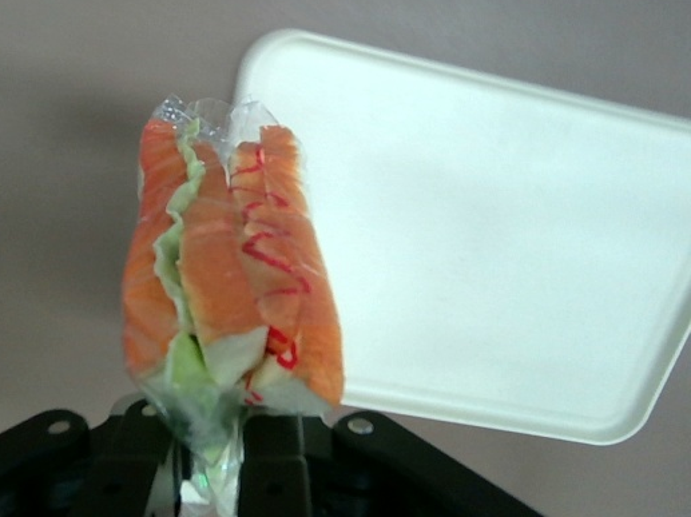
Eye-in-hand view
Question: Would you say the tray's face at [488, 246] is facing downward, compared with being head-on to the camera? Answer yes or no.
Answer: yes

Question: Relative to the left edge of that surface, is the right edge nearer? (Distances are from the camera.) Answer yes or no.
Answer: no

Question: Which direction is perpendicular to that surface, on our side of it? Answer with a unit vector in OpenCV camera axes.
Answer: (0.17, 0.36, -0.92)

